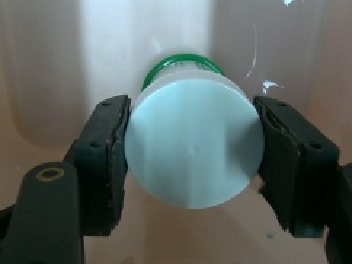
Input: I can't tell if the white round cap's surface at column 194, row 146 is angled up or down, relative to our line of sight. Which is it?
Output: Down
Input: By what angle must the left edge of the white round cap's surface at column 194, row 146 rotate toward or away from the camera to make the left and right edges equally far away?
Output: Turn it away from the camera by 7 degrees
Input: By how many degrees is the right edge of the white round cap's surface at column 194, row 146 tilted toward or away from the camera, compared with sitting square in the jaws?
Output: Away from the camera by 1 degree
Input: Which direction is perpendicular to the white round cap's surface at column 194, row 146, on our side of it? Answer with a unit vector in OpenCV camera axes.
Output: x=0.06, y=0.35, z=-0.93
